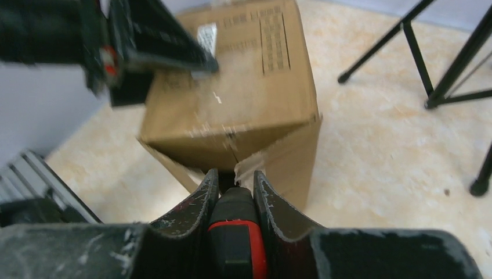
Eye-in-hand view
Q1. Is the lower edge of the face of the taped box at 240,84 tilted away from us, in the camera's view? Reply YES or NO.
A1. NO

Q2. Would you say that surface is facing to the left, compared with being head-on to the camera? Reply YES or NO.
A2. YES

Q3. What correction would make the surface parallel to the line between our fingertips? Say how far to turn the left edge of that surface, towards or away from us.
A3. turn it 13 degrees towards us

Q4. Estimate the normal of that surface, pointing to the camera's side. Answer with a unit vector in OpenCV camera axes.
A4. [-0.21, -0.50, -0.84]

